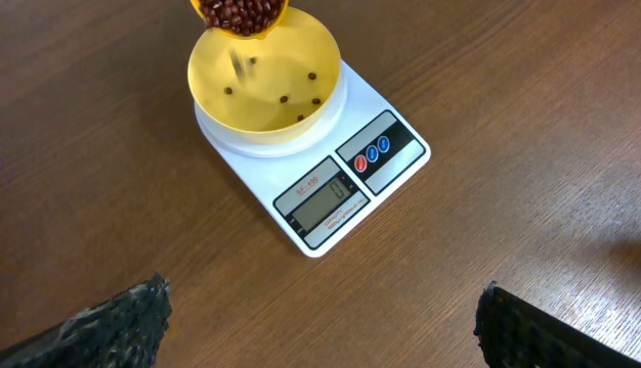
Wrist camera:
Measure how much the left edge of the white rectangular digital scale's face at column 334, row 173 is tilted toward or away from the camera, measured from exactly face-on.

Toward by 5°.

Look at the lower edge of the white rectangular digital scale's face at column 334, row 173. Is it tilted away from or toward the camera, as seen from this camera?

Toward.

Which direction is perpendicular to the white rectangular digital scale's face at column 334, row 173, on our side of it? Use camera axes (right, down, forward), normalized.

x=0.05, y=-0.24, z=-0.97

